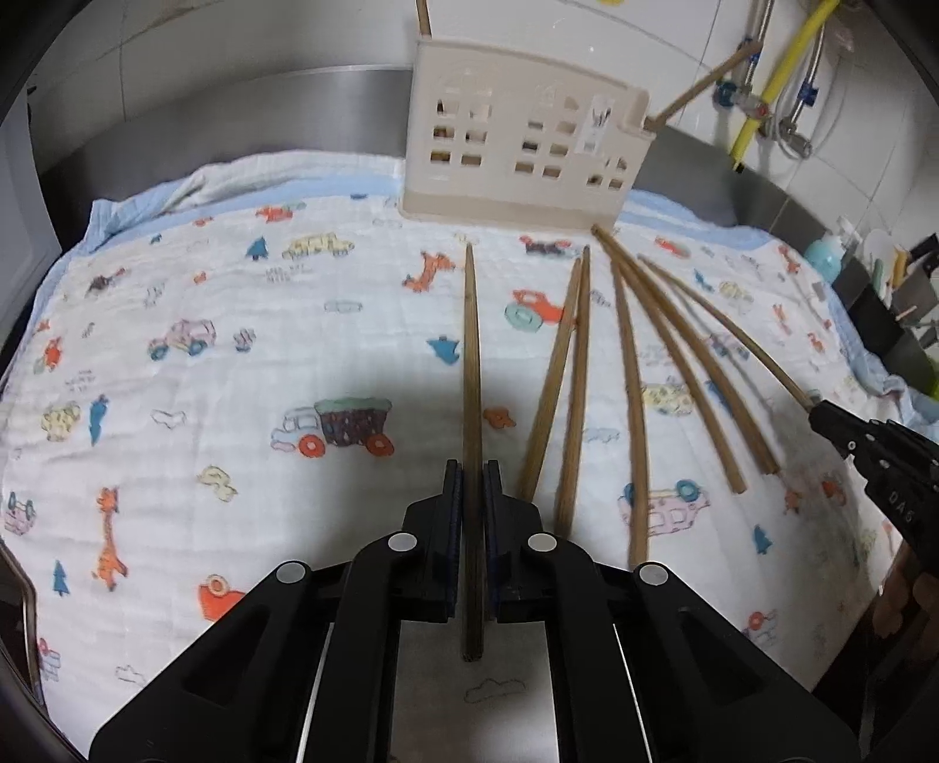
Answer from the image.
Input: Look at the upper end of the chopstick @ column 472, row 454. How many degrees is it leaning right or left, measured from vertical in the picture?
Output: 1 degree left
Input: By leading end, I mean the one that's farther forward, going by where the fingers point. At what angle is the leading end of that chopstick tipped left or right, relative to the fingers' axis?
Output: 1 degree left
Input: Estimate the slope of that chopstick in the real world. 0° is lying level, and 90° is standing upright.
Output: 2 degrees
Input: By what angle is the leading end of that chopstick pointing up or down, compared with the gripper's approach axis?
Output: 36 degrees up
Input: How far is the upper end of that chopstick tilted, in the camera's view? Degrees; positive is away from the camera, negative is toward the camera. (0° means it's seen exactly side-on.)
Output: 39
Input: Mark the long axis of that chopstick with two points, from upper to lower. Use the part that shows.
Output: column 470, row 243 and column 476, row 661
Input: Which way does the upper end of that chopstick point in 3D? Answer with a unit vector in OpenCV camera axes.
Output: [-0.01, -0.79, 0.62]
